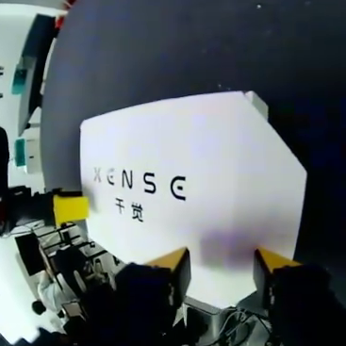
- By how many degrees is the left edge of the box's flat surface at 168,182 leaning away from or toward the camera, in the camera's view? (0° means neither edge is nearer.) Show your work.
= Normal (right, down, forward): [-0.63, 0.06, -0.77]
Result: 41° away
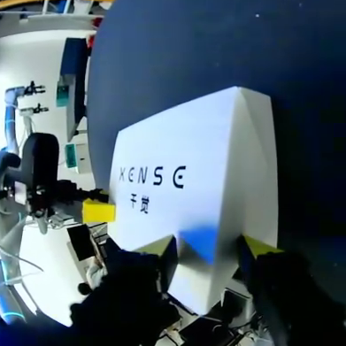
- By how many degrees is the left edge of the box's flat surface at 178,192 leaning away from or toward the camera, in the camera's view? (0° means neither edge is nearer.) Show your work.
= Normal (right, down, forward): [-0.79, -0.08, -0.60]
Result: 51° away
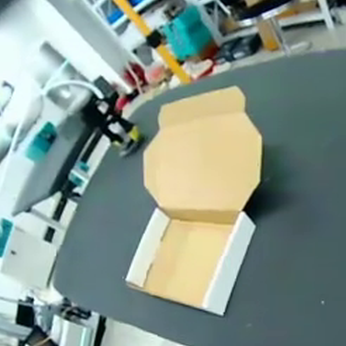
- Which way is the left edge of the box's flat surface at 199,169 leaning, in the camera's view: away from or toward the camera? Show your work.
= Normal (right, down, forward): [-0.76, -0.01, -0.65]
Result: away
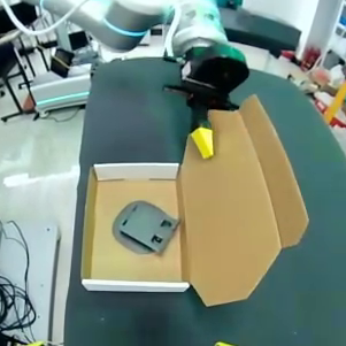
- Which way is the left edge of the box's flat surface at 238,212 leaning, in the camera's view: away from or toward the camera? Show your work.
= Normal (right, down, forward): [-0.90, -0.21, -0.38]
Result: away
